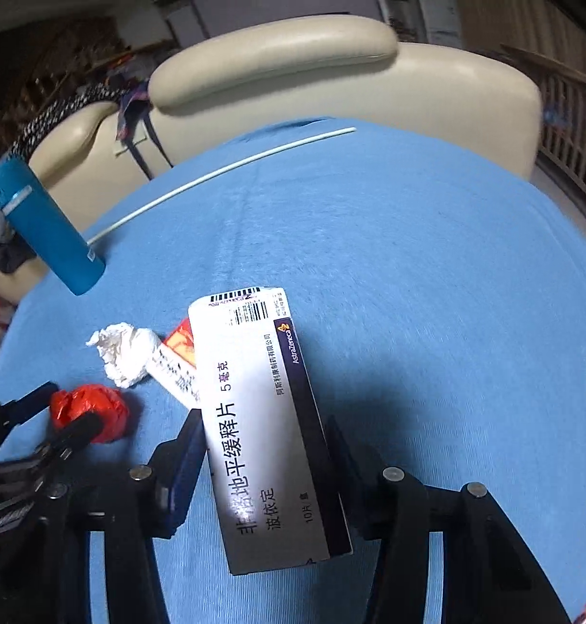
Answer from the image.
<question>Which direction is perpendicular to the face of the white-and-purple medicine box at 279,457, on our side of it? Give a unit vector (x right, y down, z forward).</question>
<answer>[-0.06, -0.58, -0.81]</answer>
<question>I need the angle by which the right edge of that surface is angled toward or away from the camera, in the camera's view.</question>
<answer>5 degrees toward the camera.</answer>
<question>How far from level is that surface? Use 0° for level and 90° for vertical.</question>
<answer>8 degrees.</answer>
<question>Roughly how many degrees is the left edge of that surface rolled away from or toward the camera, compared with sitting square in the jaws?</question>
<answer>9 degrees away from the camera.</answer>
